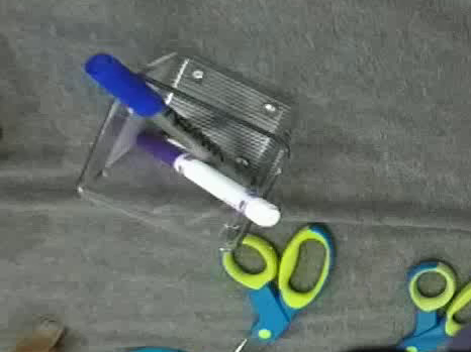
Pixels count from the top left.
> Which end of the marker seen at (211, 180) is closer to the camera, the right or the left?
Right.
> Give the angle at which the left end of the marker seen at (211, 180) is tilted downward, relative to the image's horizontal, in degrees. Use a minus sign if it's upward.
-33
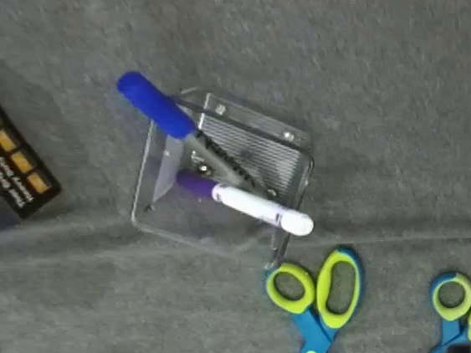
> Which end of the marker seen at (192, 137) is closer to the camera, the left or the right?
Left.
